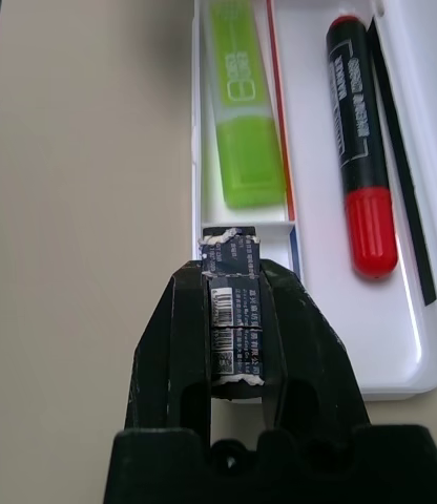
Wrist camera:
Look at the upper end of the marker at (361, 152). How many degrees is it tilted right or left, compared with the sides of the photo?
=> 7° left.
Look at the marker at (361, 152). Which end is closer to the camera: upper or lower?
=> Lower.
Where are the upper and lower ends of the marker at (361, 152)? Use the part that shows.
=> (343, 16) and (377, 278)
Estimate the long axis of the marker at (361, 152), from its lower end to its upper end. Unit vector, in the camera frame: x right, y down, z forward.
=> (0.01, -0.94, 0.33)
